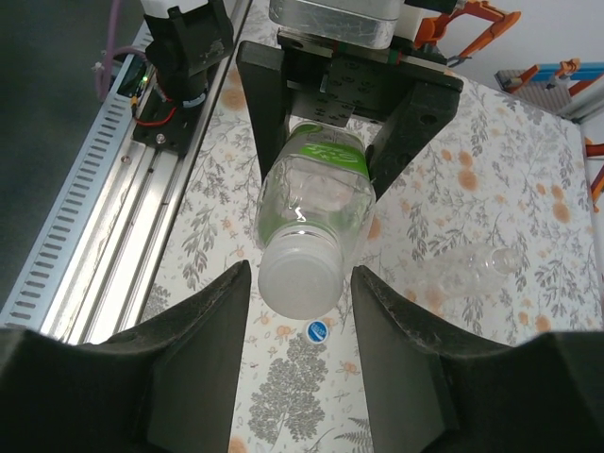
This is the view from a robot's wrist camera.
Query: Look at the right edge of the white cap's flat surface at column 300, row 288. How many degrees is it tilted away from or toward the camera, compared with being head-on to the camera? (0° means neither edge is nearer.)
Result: away by 1 deg
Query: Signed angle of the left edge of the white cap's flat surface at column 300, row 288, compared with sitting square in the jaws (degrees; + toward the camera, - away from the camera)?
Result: 1
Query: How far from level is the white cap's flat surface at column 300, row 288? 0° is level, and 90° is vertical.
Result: 46 deg
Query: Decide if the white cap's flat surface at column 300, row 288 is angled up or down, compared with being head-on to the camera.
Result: down
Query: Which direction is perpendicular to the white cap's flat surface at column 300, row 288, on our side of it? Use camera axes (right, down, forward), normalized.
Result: [0.02, 0.41, -0.91]
